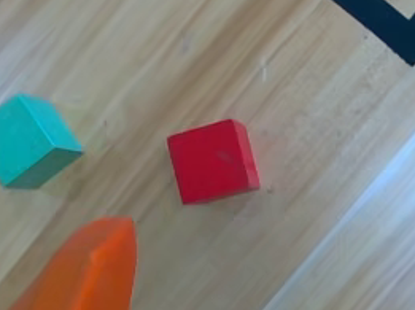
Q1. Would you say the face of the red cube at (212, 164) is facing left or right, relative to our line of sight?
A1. left

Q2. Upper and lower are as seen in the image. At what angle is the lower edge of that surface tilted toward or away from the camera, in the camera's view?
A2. 3 degrees toward

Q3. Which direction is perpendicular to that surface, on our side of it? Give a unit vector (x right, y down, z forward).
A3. (-0.23, -0.06, -0.97)

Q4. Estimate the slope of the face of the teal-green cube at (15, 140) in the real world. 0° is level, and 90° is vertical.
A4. 0 degrees

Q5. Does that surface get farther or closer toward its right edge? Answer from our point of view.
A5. closer

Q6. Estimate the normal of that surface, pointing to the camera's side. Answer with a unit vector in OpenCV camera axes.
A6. (-0.22, -0.08, -0.97)

